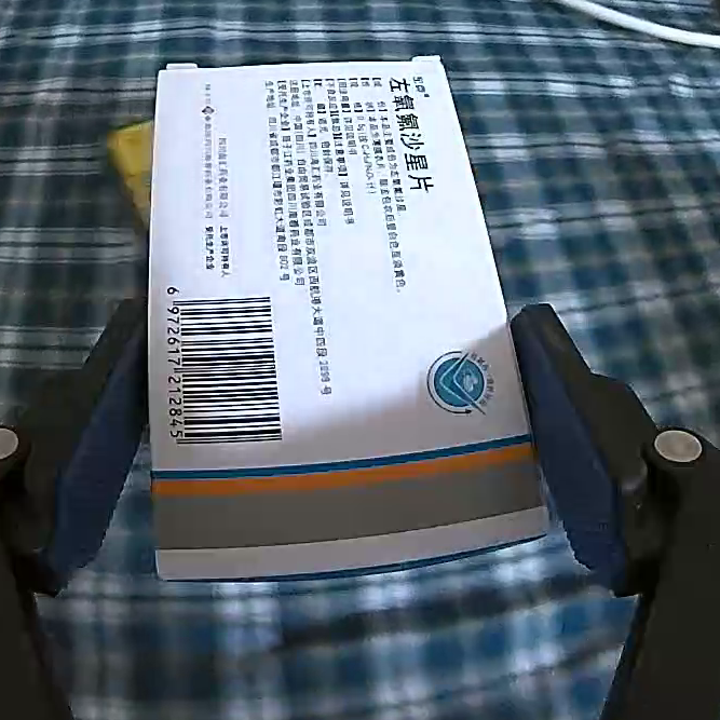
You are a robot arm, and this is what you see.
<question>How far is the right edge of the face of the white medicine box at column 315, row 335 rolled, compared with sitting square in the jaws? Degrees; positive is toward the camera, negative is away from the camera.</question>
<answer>-2</answer>
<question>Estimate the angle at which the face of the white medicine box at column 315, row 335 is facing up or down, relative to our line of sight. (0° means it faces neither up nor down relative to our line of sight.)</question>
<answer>18 degrees up</answer>
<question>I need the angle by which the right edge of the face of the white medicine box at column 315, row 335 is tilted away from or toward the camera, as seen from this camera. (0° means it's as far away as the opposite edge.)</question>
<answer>2 degrees away from the camera</answer>
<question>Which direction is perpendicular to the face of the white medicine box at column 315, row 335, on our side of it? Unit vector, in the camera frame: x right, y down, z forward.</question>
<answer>[0.09, -0.27, -0.96]</answer>
